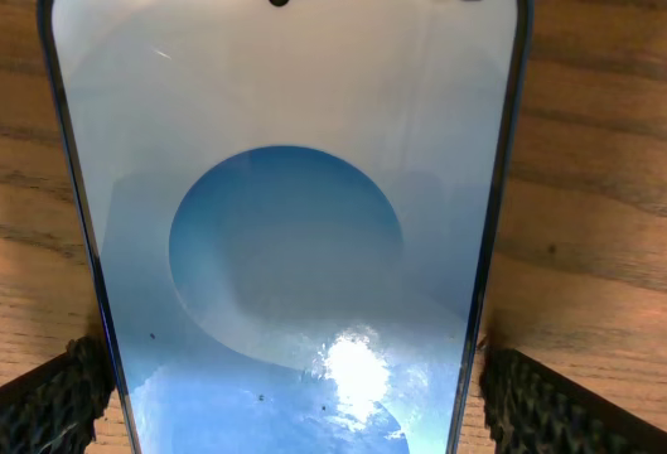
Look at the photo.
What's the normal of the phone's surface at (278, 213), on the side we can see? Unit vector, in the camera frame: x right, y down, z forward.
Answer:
(0.06, 0.38, -0.92)
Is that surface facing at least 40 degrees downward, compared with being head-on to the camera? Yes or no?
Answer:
No
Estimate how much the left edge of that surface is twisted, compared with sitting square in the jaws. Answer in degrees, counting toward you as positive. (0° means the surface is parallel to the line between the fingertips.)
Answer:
-1
